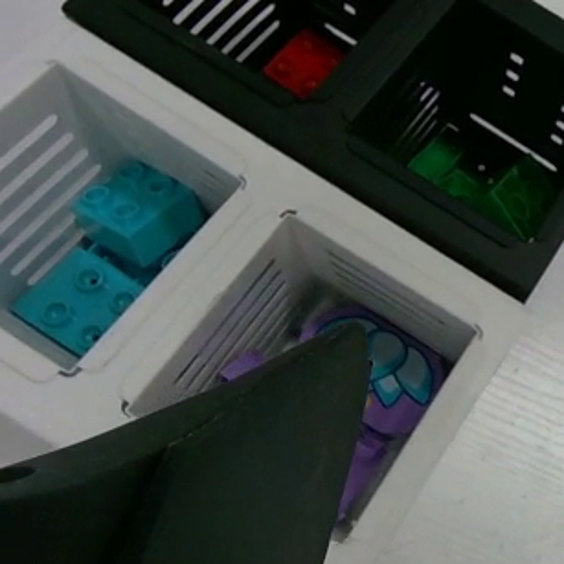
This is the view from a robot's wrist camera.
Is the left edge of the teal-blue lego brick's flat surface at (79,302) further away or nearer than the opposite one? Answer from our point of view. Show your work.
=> Normal (right, down, forward): x=-0.26, y=-0.38, z=-0.89
Result: further away
